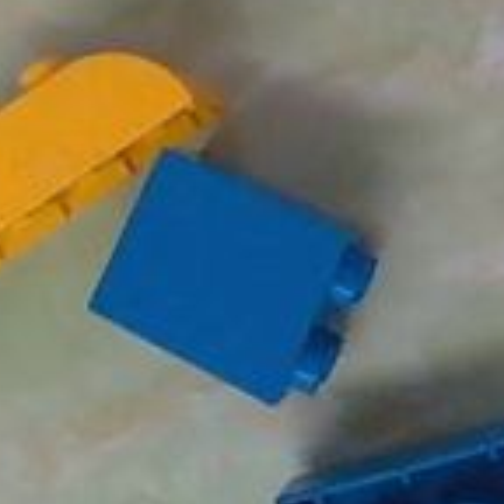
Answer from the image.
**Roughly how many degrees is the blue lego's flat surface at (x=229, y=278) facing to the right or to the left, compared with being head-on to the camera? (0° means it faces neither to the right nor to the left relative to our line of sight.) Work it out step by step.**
Normal (right, down, forward): [-0.18, 0.05, -0.98]
Result: 11 degrees left

